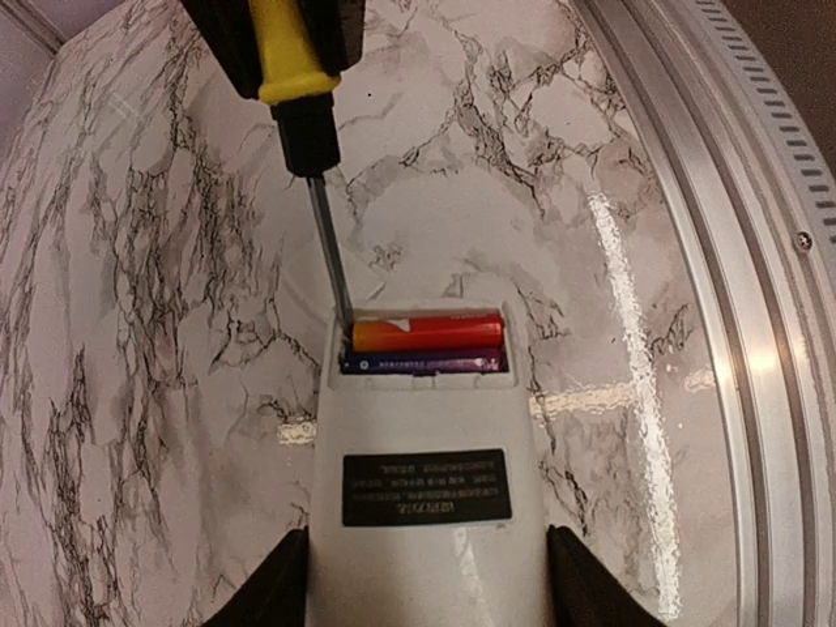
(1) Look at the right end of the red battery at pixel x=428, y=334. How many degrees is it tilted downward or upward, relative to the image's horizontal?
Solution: Upward by 3 deg
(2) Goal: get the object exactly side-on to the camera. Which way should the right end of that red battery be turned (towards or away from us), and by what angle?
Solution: Turn it towards us by 2 deg
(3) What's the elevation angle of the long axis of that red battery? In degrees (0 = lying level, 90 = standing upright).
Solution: 13 deg
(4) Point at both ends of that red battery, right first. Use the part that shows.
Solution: x=503, y=330 and x=353, y=337
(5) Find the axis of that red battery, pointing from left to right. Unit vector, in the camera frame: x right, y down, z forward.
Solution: x=1.00, y=-0.04, z=0.02
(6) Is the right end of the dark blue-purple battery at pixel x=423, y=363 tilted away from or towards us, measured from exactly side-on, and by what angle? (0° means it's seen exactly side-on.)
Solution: Away from us by 4 deg
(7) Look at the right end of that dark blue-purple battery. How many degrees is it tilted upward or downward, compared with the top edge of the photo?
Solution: Upward by 2 deg
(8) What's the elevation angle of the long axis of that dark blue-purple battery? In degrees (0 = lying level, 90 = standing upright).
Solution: 15 deg
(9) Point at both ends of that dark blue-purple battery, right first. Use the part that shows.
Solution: x=505, y=360 and x=341, y=366
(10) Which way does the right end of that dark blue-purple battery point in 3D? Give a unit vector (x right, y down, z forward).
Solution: x=1.00, y=-0.03, z=0.05
